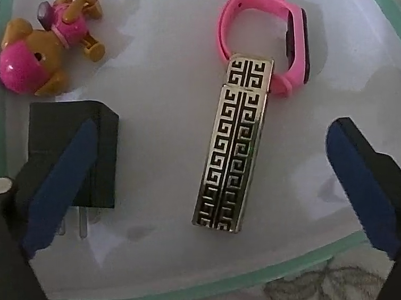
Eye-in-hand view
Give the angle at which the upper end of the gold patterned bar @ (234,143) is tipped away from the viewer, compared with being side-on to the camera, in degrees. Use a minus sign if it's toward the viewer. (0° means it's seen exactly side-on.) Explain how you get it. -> Ends: upper (254,56); lower (212,229)
Axis, lower to upper (right, down, forward): [0.24, -0.97, -0.07]
Result: -1
